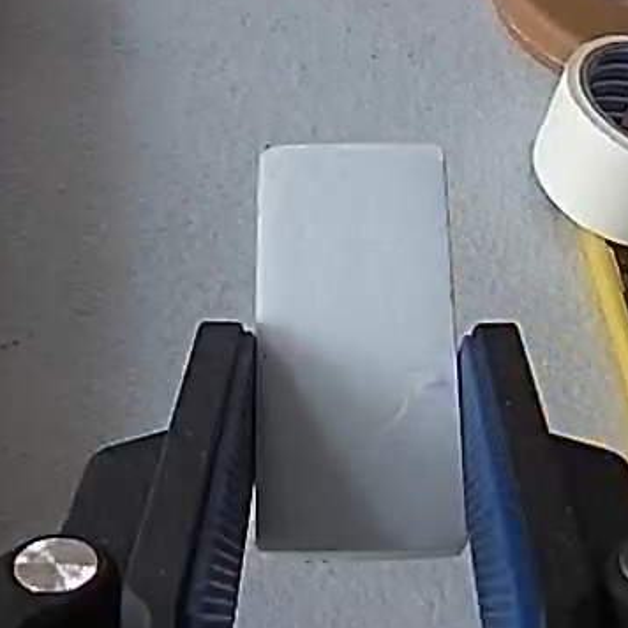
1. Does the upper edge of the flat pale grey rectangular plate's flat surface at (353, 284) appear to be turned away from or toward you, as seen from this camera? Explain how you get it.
Normal (right, down, forward): [-0.02, -0.33, -0.94]
Result: away
